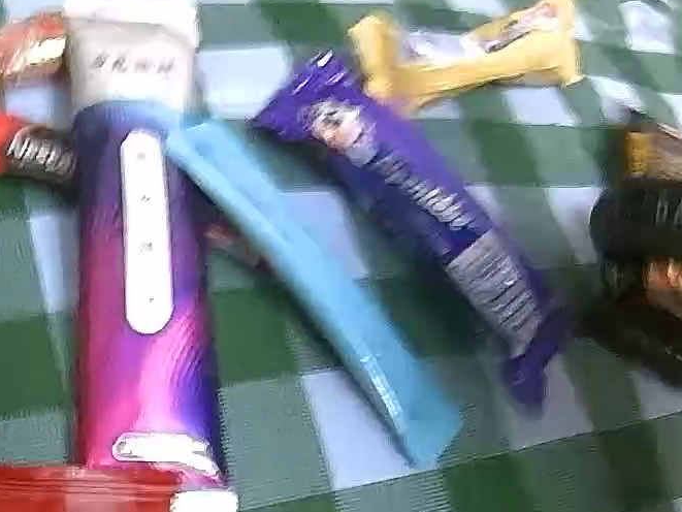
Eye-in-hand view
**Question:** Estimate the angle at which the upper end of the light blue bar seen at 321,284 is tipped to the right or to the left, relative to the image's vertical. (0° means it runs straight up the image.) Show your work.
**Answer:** Ends: upper 181,124; lower 448,452
Result: left by 39 deg

